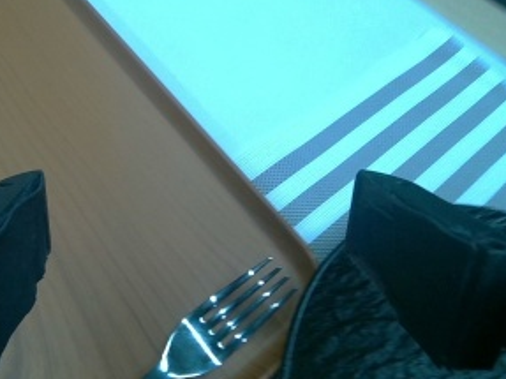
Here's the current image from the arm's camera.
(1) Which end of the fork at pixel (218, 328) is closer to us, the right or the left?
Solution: the left end
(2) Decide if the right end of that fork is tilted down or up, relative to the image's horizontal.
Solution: up
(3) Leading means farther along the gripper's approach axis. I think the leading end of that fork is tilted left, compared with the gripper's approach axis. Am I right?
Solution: no
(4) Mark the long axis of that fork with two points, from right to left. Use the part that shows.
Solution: (288, 280) and (145, 377)
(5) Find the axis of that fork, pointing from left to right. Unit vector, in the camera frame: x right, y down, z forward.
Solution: [0.76, -0.44, 0.47]
